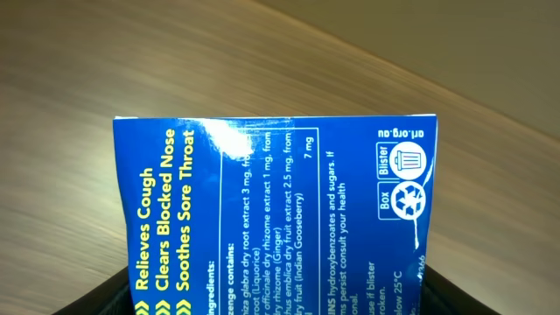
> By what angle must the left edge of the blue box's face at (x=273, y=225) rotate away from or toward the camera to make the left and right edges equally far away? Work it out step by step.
Normal (right, down, forward): (-0.02, -0.12, -0.99)
Result: turn it 2 degrees toward the camera
